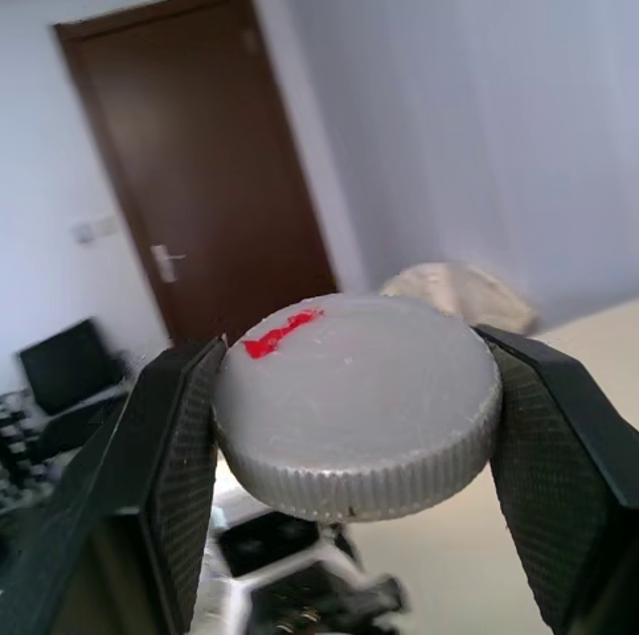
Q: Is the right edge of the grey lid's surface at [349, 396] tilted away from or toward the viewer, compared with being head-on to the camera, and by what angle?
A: toward the viewer by 7°
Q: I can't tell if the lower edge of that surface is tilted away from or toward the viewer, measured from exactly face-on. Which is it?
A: toward the viewer
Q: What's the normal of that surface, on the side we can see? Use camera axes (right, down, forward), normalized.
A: (-0.12, -0.82, -0.56)
